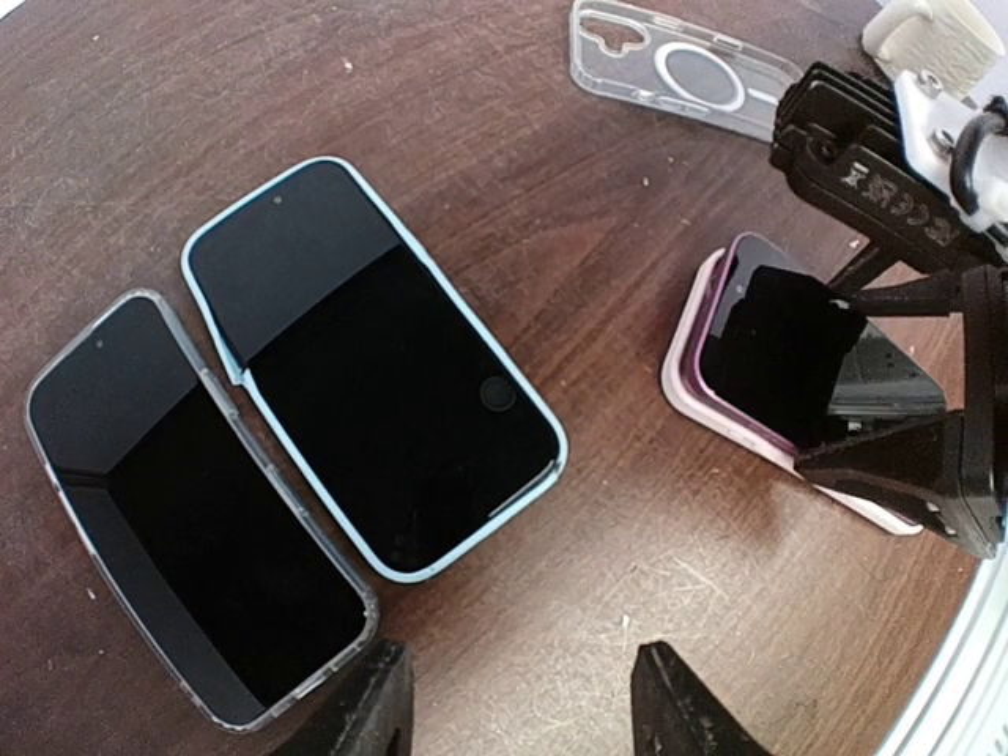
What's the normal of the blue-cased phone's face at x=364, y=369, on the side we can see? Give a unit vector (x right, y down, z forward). x=0.13, y=-0.26, z=-0.96
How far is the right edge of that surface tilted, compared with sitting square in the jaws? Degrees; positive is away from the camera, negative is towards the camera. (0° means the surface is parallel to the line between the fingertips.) 10
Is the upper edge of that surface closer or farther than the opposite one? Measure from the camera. farther
